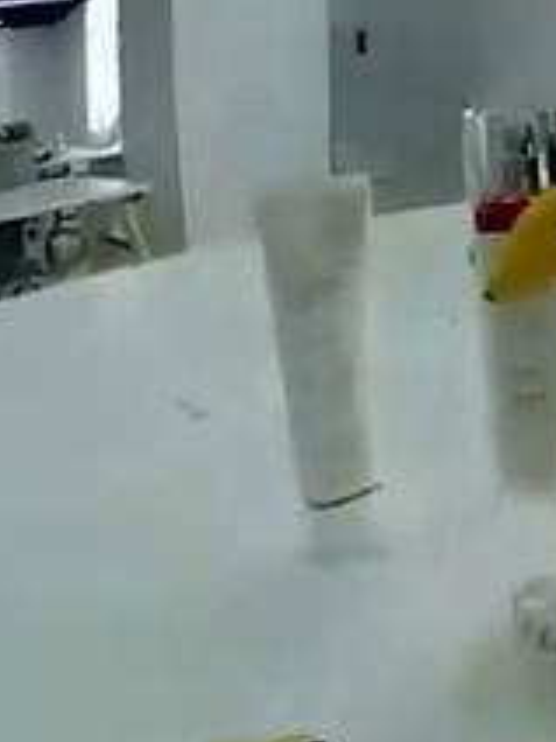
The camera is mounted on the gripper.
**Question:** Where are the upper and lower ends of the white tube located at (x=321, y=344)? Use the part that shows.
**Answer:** (x=308, y=180) and (x=339, y=508)

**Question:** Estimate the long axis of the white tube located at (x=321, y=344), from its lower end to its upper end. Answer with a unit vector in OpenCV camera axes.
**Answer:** (-0.12, -0.95, -0.30)

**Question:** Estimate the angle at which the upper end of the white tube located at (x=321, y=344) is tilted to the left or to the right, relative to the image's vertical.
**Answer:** left by 5°

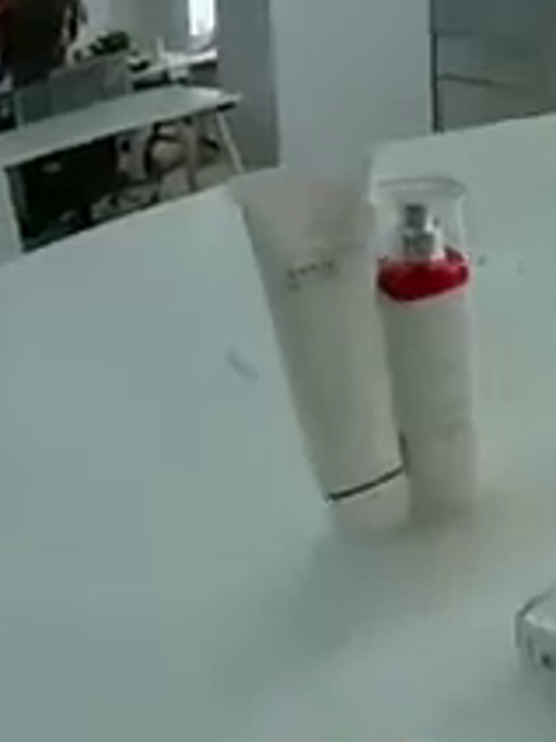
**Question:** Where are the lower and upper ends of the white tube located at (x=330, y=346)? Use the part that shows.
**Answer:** (x=373, y=528) and (x=297, y=162)

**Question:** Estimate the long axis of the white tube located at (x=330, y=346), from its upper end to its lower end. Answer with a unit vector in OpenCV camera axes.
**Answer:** (0.23, 0.88, 0.42)

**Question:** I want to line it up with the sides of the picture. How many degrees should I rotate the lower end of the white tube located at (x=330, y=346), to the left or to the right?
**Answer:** turn it left by 12°

